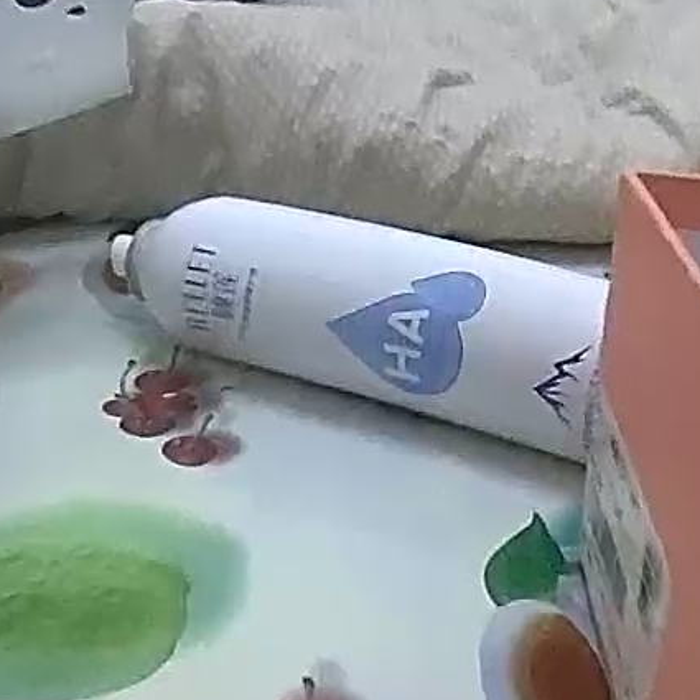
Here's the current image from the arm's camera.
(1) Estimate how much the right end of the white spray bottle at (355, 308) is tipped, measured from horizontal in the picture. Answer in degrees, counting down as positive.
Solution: 15
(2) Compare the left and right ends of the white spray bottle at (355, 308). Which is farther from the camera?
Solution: the left end
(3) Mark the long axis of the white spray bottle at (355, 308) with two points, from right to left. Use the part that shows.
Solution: (598, 380) and (108, 249)
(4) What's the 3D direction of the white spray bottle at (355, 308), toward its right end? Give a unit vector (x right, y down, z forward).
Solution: [0.87, 0.24, -0.43]
